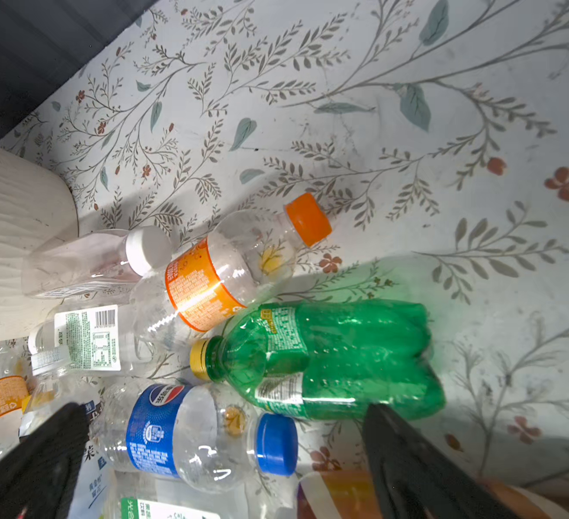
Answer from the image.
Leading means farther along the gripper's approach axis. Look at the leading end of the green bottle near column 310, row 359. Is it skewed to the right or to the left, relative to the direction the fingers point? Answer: left
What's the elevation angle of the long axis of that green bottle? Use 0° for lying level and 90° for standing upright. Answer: 7 degrees
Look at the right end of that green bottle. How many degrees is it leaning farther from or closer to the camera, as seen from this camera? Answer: 24 degrees closer
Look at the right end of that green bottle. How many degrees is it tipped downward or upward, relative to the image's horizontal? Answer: 2 degrees up
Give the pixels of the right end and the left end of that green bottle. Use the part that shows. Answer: column 436, row 356 and column 205, row 363
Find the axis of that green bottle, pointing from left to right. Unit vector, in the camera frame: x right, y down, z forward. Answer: (0.89, -0.21, -0.40)
